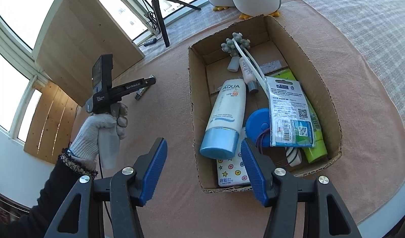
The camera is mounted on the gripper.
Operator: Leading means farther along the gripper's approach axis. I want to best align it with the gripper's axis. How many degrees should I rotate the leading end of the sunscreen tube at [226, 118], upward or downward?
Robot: Turn it downward by 30 deg
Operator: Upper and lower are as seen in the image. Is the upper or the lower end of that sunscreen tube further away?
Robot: The upper end
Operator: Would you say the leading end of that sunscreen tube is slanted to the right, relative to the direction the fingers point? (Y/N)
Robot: Y
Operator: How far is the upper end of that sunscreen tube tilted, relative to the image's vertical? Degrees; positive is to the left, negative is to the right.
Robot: -14
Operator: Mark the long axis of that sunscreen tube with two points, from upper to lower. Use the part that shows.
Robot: [236, 77] and [215, 159]
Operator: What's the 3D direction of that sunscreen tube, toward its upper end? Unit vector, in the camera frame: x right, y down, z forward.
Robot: [0.29, -0.75, 0.60]
